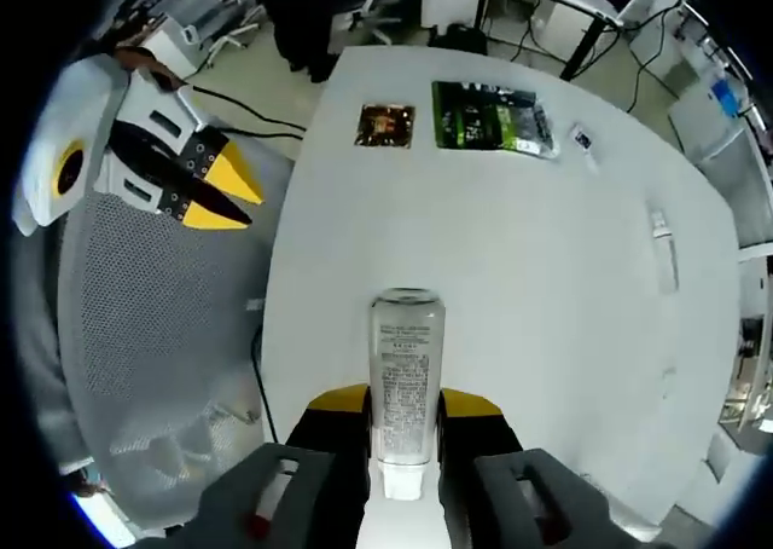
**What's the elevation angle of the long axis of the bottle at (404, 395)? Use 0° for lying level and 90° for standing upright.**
11°.

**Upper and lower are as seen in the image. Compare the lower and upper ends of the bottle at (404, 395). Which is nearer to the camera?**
Upper.

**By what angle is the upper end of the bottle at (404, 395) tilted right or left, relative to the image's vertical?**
2° right.

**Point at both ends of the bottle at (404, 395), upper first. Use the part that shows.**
(407, 288) and (399, 500)

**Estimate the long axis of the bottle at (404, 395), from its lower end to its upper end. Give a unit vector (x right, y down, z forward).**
x=0.02, y=-0.99, z=-0.11

